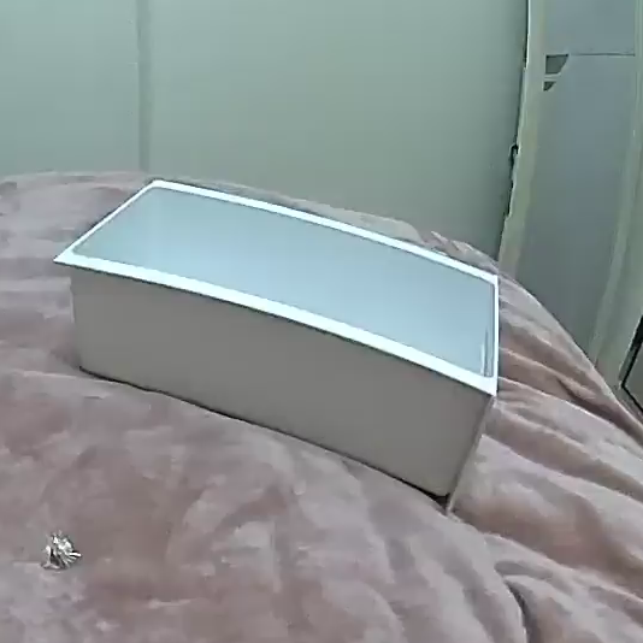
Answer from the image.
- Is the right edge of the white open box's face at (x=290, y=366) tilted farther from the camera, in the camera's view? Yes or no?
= no
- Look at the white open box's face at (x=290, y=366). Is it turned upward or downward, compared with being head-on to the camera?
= down
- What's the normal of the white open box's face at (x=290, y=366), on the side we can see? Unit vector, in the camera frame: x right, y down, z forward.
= x=-0.25, y=0.52, z=-0.82
